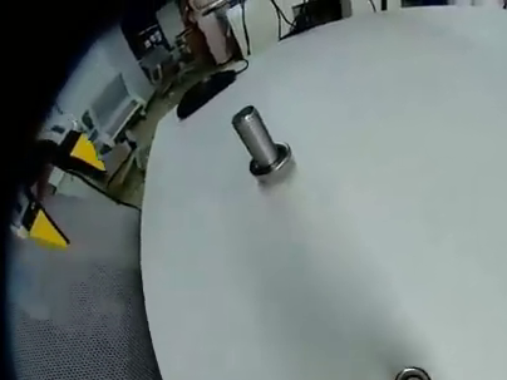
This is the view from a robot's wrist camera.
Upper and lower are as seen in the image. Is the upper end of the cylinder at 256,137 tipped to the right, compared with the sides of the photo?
no
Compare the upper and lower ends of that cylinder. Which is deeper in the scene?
the lower end
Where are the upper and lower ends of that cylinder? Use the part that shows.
241,110 and 271,164
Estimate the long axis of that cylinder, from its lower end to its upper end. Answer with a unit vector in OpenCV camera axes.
x=-0.48, y=-0.60, z=-0.64
